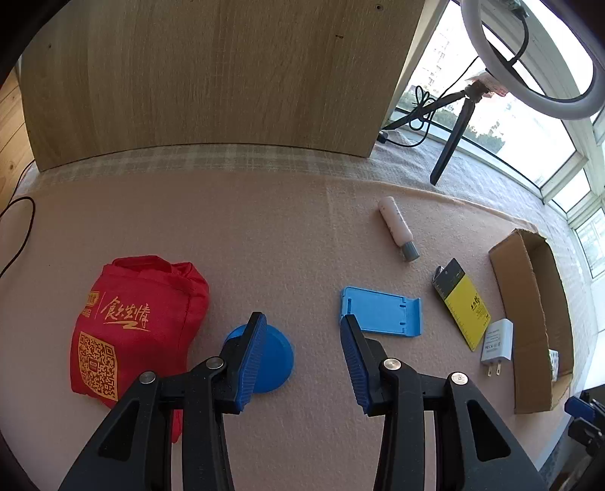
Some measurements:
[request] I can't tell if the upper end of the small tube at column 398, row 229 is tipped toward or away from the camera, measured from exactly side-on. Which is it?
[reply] away from the camera
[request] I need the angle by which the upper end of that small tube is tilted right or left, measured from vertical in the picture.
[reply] 27 degrees left
